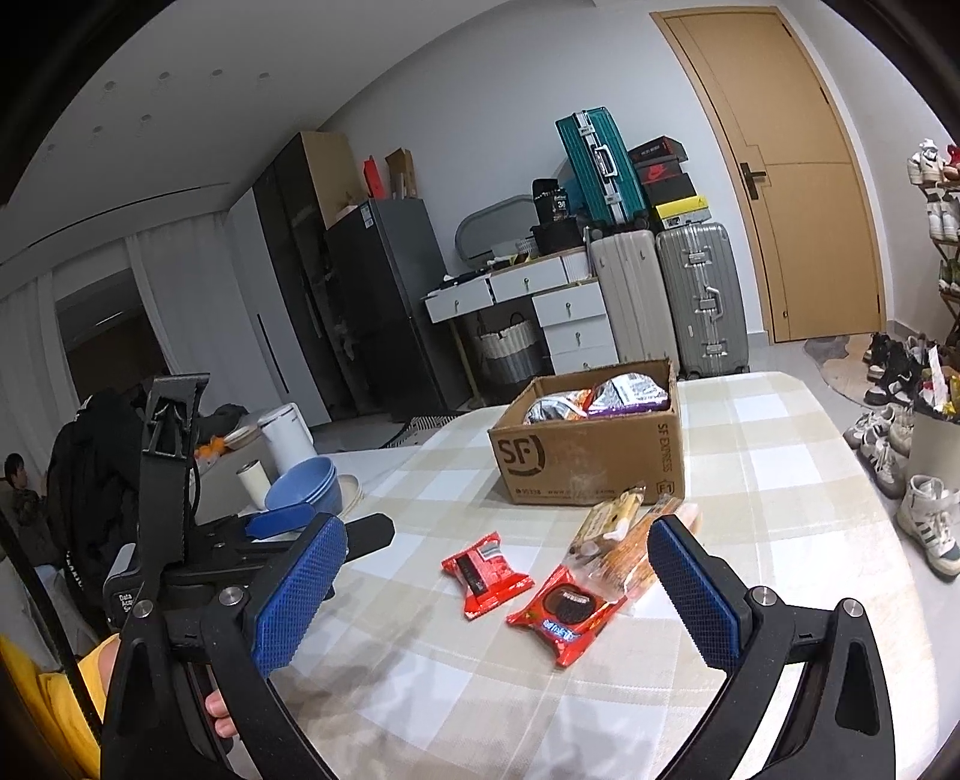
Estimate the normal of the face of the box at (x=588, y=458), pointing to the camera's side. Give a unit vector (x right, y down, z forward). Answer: [-0.49, 0.37, -0.79]
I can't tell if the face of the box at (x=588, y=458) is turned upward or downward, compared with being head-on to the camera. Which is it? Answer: downward
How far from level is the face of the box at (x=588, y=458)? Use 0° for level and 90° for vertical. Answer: 89 degrees
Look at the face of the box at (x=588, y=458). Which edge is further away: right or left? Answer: the left edge
